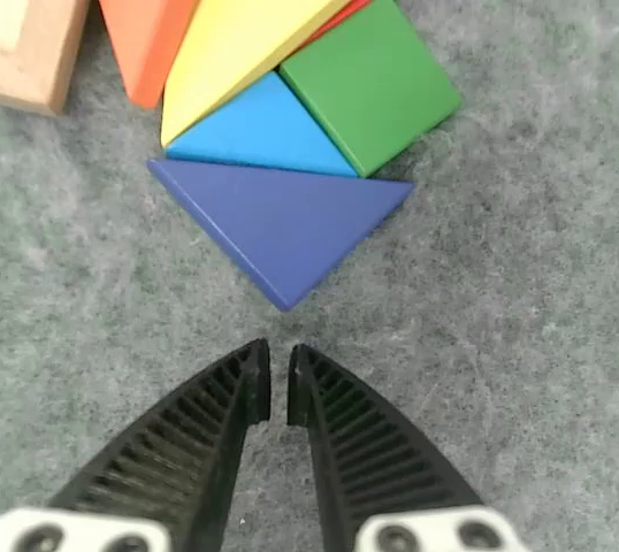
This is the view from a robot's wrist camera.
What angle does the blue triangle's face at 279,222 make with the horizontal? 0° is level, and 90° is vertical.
3 degrees
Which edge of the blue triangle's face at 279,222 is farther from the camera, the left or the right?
Right
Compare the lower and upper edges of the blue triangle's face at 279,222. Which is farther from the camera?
Upper
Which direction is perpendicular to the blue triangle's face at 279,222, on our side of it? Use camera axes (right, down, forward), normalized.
(0.23, -0.09, -0.97)
